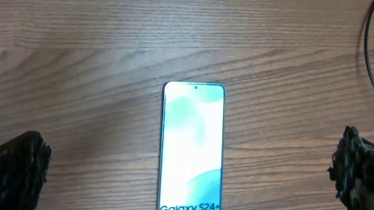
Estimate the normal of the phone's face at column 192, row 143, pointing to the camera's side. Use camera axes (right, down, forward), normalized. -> [0.20, 0.10, -0.98]
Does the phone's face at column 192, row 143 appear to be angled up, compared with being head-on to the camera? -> Nope.
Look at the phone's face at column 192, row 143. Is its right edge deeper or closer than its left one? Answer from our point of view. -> Deeper.
